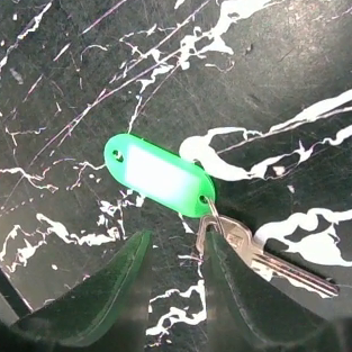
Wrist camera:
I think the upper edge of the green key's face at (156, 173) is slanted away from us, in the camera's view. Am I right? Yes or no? No.
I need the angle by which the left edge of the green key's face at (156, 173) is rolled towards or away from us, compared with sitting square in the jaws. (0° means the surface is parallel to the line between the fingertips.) 32° away.
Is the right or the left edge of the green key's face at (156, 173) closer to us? Right.
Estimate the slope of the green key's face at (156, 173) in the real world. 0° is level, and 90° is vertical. 3°.
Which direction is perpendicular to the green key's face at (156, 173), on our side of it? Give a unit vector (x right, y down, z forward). x=-0.54, y=0.39, z=-0.75
